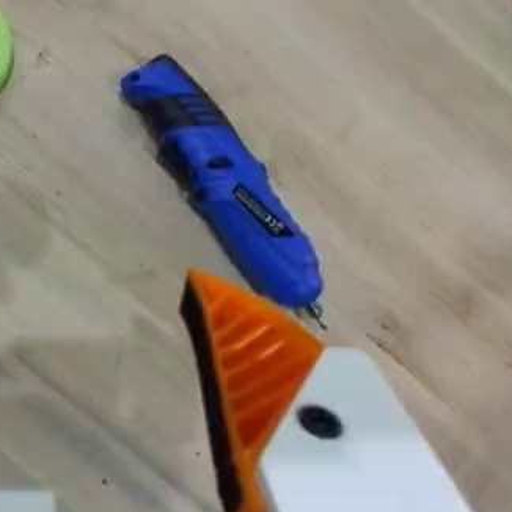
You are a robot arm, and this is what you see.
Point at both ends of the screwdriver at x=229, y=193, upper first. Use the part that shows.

x=142, y=61 and x=320, y=329

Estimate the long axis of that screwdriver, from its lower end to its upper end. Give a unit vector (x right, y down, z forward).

x=-0.52, y=-0.85, z=-0.10

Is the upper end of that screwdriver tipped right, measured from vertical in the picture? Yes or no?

No.

